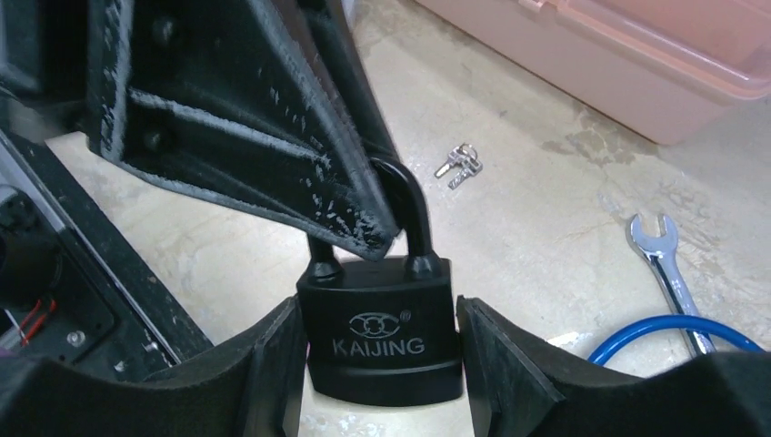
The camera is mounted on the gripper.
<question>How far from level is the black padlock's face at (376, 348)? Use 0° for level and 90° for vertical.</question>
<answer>34 degrees</answer>
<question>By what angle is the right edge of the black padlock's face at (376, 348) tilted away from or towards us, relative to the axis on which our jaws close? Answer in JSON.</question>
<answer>{"direction": "away", "degrees": 1}</answer>
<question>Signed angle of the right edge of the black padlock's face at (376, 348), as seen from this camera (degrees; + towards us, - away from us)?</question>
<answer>1</answer>
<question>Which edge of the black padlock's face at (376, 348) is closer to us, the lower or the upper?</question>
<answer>the upper edge</answer>
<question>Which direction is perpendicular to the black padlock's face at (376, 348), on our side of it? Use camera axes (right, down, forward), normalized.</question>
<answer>[0.00, 0.26, -0.97]</answer>
